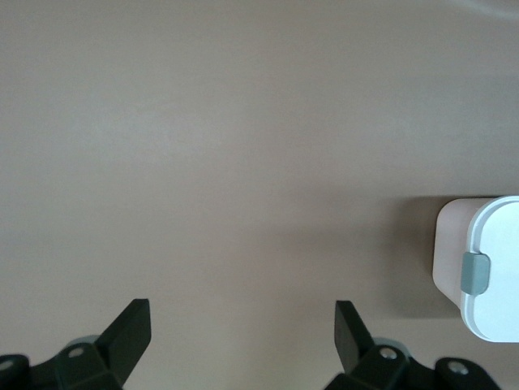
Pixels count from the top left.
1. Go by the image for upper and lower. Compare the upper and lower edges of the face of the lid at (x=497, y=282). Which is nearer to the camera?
upper
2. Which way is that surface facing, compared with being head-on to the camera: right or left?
right
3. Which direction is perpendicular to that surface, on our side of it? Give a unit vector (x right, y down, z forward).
x=0.11, y=0.11, z=-0.99
